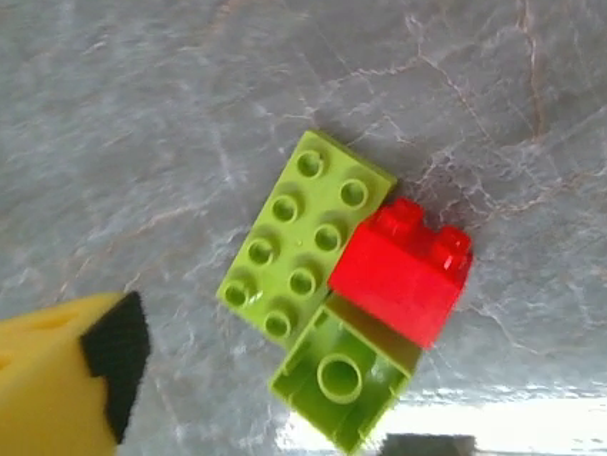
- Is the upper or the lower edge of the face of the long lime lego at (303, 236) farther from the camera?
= lower
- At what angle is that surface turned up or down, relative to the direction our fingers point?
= 26 degrees up
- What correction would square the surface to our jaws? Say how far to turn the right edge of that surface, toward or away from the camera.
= turn it 16 degrees away from the camera
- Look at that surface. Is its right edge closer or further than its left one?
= closer
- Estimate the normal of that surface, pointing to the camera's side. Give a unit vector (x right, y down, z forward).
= [-0.40, 0.19, -0.89]
